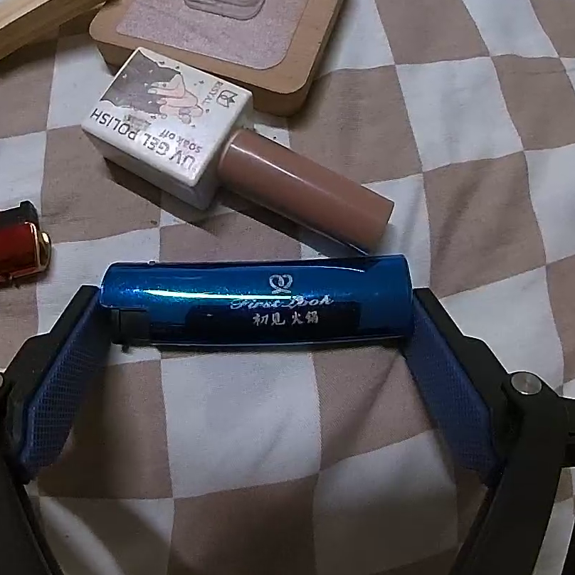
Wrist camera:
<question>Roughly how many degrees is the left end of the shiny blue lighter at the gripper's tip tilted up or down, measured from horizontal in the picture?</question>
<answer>2° down</answer>
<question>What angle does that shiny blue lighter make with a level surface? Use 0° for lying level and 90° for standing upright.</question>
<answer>1°</answer>
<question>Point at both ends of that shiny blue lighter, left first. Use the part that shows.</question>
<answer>(x=99, y=305) and (x=412, y=295)</answer>
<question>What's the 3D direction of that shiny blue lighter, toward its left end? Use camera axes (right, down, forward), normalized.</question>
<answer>[-1.00, 0.04, -0.05]</answer>
